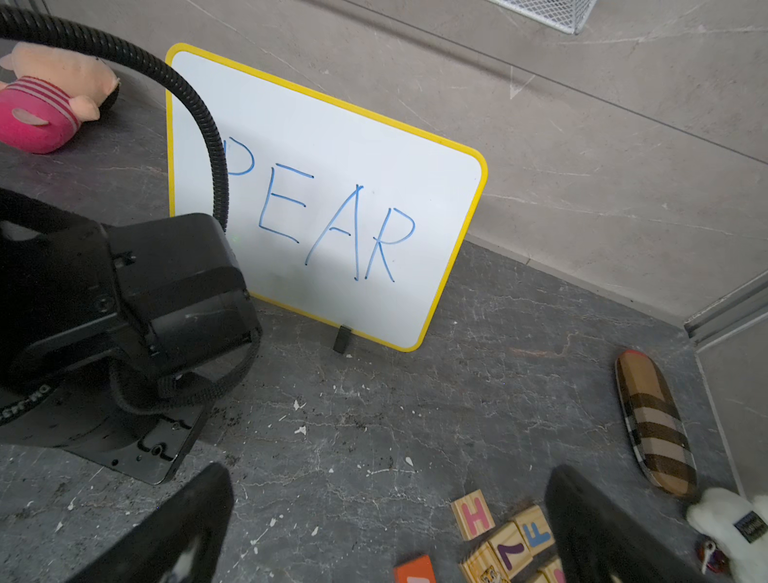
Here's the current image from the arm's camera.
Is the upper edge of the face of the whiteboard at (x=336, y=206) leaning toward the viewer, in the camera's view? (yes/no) Yes
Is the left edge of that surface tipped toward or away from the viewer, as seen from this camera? Away from the viewer
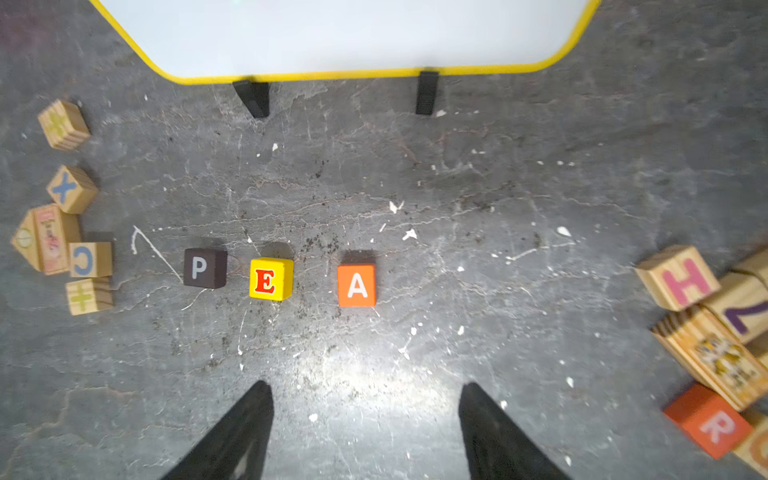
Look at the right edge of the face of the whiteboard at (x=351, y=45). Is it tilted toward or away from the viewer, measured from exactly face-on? Toward the viewer
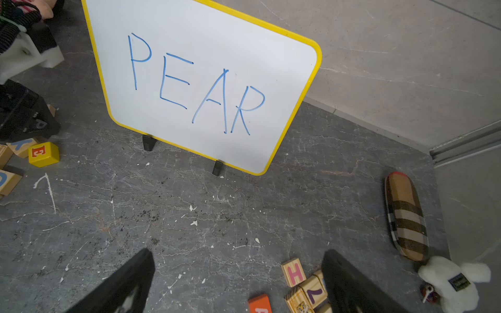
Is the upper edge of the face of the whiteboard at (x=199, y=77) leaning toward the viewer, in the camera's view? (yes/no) Yes
